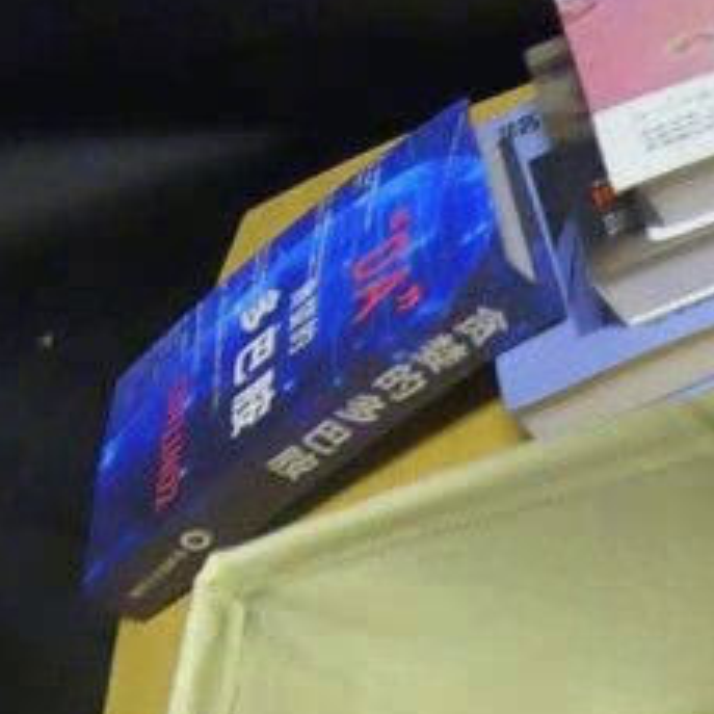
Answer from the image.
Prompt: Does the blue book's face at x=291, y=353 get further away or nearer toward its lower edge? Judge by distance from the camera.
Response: nearer

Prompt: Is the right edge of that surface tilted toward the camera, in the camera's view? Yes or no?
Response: yes

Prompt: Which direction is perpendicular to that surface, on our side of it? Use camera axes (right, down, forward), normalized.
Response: (-0.73, -0.50, -0.47)

